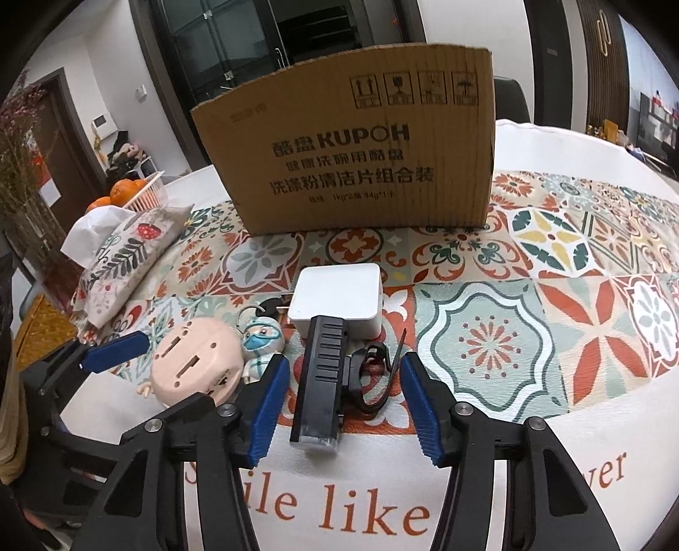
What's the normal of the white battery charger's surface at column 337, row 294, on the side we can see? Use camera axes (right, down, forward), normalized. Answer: (-0.21, -0.68, -0.70)
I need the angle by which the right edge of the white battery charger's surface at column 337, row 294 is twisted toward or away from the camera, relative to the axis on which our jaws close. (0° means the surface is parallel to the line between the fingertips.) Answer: Toward by 12°.
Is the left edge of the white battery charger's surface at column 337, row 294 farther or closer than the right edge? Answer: Farther.
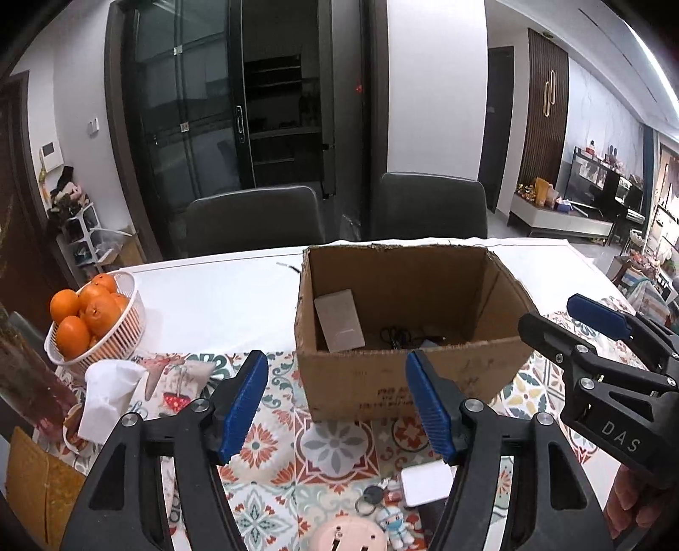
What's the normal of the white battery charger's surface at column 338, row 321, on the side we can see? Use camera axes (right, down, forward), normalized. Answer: (0.00, 0.09, -1.00)
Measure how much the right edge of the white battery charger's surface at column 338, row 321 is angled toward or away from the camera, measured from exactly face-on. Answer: 0°.
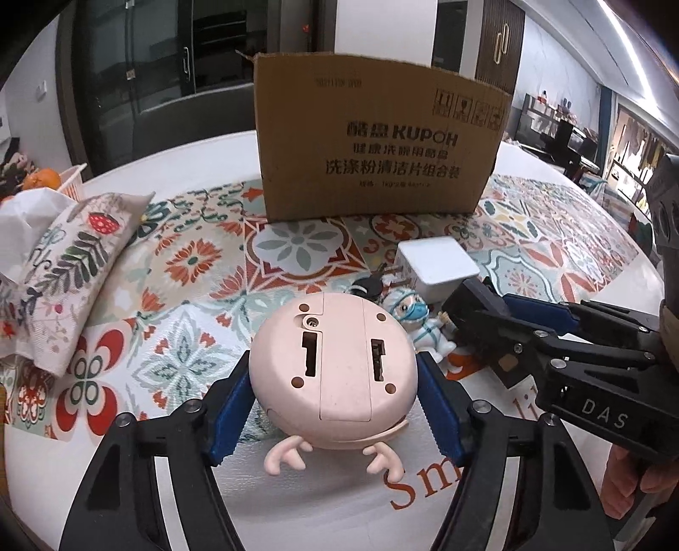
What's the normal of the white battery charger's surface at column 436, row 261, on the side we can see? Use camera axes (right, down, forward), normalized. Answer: (0.05, -0.69, -0.72)
